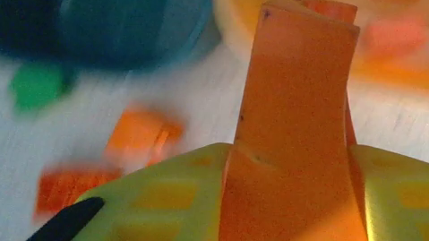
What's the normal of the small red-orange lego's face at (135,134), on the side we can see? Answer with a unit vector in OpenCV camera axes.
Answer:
(-0.34, 0.10, -0.93)
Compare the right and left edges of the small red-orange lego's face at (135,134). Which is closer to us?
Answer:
the right edge
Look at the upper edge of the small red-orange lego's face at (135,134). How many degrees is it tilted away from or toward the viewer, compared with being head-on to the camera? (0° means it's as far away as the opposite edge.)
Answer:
toward the viewer by 8 degrees
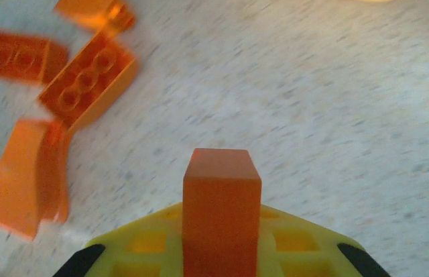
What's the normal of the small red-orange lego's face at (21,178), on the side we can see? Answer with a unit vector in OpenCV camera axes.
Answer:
(-0.04, 0.01, -1.00)
